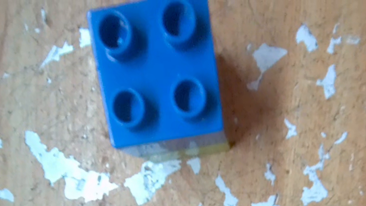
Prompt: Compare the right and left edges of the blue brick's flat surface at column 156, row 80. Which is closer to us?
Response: right

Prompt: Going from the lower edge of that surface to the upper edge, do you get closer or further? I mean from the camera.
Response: further

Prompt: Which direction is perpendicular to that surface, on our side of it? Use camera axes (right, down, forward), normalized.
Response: x=-0.14, y=-0.20, z=-0.97

